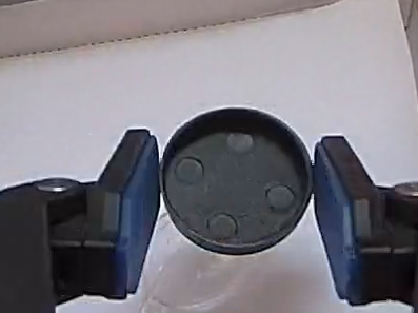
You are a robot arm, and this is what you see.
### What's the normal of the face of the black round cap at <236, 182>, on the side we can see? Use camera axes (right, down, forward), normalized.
(-0.12, -0.18, -0.98)

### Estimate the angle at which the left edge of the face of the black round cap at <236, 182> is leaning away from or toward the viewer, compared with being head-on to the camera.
Away by 5°

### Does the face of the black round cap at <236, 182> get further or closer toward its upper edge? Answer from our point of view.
Further

